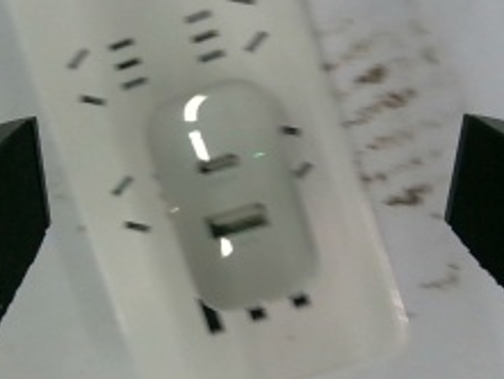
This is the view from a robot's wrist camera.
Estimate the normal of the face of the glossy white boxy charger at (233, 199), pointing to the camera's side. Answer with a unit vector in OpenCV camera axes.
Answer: (0.04, 0.13, -0.99)
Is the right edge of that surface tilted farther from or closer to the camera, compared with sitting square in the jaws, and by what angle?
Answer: Closer by 4 degrees
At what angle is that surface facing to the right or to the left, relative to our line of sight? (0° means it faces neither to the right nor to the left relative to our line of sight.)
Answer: 0 degrees
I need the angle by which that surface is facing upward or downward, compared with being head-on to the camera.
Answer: Down by 9 degrees
